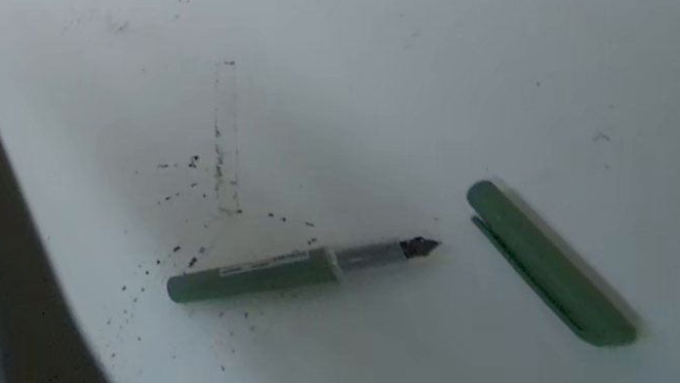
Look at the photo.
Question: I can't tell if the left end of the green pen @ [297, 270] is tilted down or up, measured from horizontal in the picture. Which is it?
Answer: Down.

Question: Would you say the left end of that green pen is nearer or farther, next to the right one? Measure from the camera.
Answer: Farther.

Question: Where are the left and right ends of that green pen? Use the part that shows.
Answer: [167, 293] and [439, 244]

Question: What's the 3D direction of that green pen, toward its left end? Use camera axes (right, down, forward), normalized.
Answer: (-0.93, 0.32, 0.19)

